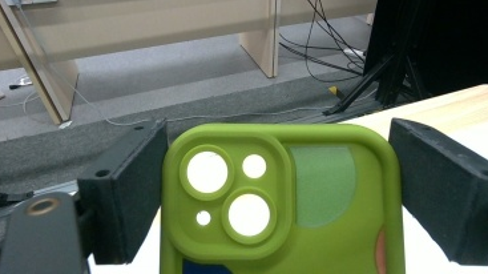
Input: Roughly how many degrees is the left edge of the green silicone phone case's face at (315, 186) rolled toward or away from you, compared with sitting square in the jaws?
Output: Toward me by 2 degrees
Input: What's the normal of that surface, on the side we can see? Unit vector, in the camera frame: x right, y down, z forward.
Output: (0.00, 0.01, -1.00)
